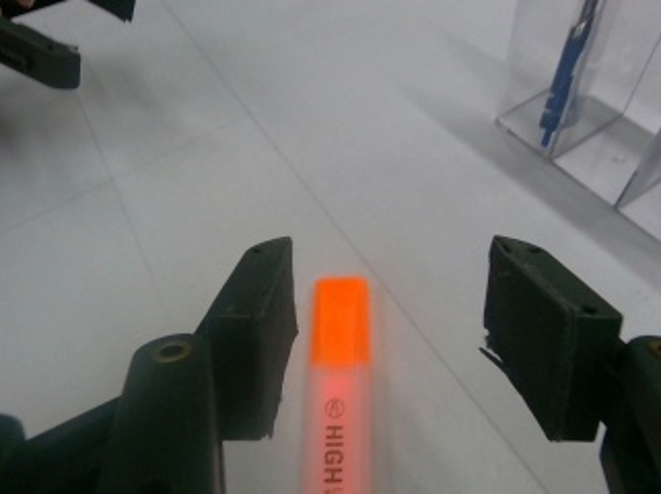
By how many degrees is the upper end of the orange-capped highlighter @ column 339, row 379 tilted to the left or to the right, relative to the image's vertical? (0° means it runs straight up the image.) To the right by 3°.
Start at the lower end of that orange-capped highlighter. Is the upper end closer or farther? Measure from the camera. Farther.
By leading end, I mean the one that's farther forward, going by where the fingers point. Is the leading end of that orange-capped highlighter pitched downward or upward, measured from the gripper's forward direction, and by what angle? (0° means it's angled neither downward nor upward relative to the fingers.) Upward by 39°.
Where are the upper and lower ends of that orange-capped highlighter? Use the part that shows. column 344, row 278 and column 332, row 493
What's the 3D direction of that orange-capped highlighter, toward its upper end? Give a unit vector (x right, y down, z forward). [0.07, -0.83, 0.55]
